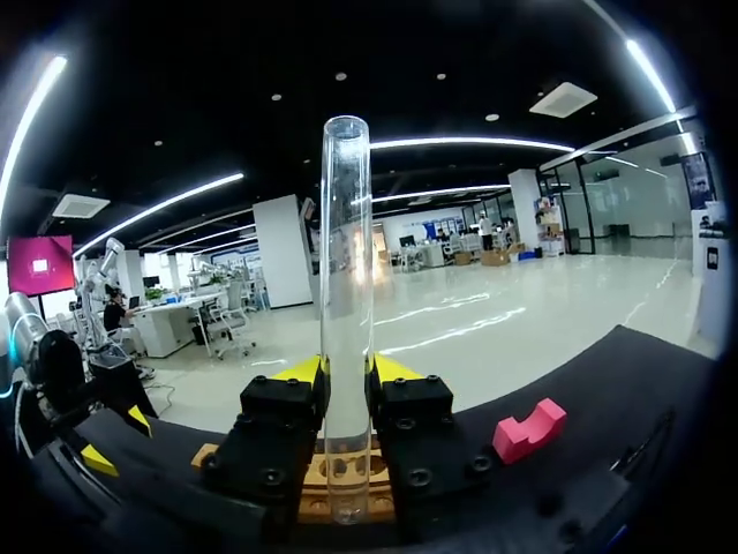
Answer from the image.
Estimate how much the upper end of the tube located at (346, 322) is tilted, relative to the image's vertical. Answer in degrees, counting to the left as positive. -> 1
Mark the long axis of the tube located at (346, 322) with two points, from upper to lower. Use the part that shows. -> (346, 115) and (351, 523)
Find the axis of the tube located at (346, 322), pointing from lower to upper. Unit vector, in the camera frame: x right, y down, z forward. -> [-0.01, -1.00, 0.07]
